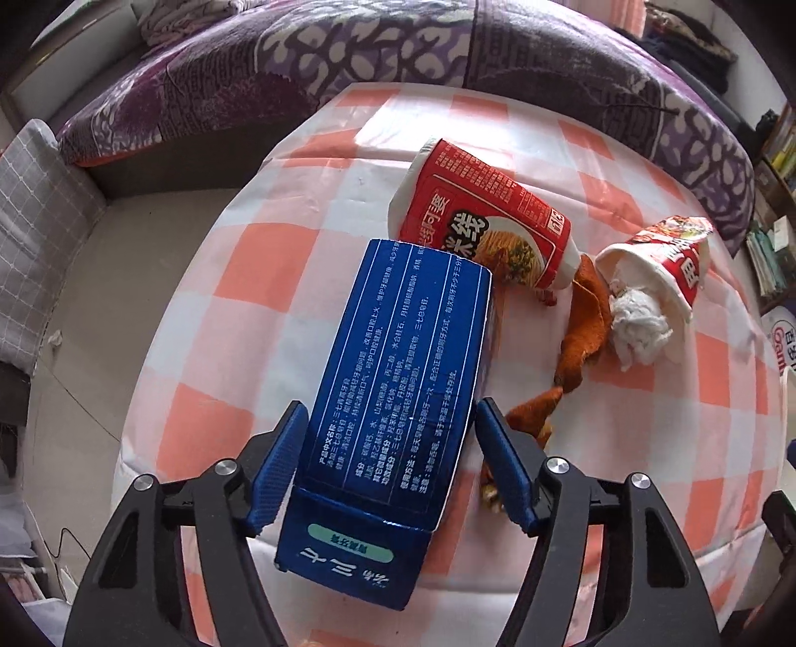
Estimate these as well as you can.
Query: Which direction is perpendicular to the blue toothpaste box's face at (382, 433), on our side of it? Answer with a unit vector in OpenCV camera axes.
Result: [-0.10, -0.37, -0.92]
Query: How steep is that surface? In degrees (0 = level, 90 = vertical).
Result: 5°
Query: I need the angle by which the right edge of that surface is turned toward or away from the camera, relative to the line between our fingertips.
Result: toward by 8°
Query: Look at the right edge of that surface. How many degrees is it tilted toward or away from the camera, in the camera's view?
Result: toward by 8°
